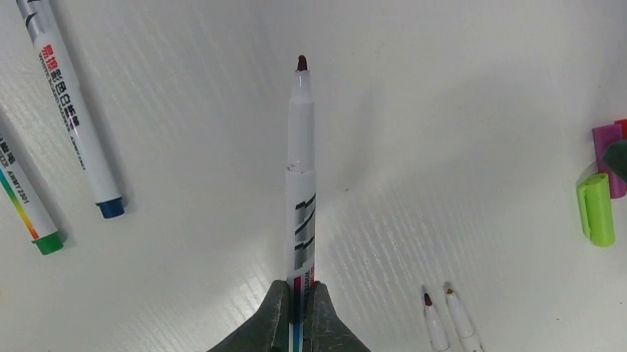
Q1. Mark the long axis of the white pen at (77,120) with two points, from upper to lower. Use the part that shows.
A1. (32,0) and (113,217)

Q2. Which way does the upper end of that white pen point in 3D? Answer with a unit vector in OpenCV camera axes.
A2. x=-0.19, y=-0.97, z=-0.15

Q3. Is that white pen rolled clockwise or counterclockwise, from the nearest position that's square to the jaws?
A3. Counterclockwise.

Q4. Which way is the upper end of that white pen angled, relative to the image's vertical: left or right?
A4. Left.

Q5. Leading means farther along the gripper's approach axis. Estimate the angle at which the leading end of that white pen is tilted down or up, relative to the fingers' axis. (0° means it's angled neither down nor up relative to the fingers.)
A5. Up by 59 degrees.

